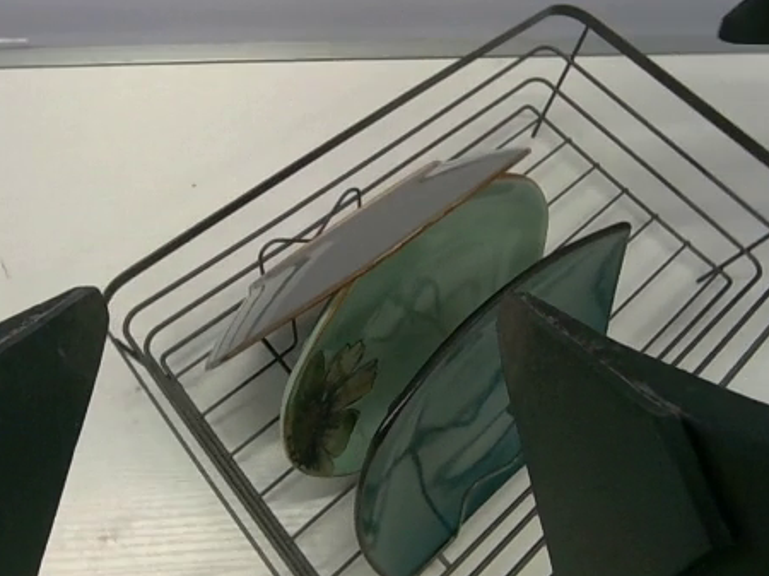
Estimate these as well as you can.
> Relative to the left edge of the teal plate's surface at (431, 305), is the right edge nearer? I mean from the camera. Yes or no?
No
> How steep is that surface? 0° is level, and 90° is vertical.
66°
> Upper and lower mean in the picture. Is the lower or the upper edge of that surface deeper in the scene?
The lower edge
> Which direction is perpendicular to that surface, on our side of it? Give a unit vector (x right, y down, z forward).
x=0.62, y=0.52, z=-0.59
